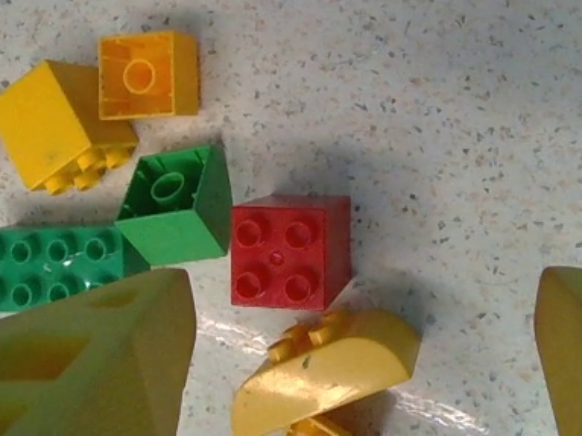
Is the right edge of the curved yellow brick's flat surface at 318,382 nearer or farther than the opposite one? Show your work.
Normal (right, down, forward): x=-0.31, y=0.12, z=-0.94
Result: nearer
